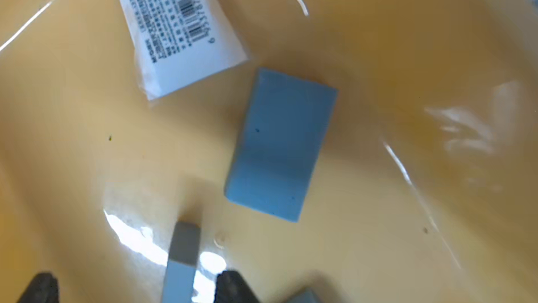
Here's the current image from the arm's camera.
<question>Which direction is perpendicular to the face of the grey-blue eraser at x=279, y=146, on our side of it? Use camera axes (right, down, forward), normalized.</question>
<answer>x=0.12, y=0.27, z=-0.95</answer>
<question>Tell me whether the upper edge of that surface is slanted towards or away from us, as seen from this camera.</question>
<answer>towards</answer>
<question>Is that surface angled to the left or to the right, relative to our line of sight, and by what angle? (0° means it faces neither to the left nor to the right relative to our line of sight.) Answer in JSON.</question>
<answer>{"direction": "right", "degrees": 9}</answer>
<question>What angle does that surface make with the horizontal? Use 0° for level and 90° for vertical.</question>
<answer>1°</answer>
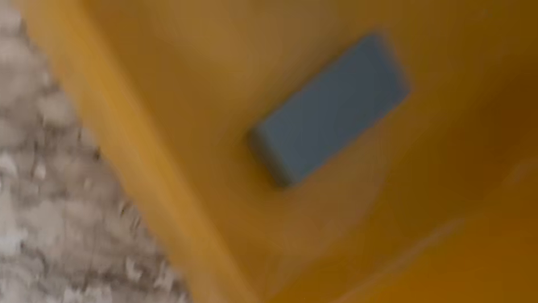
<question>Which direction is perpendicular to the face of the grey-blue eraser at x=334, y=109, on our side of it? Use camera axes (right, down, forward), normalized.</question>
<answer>x=0.52, y=-0.18, z=-0.83</answer>
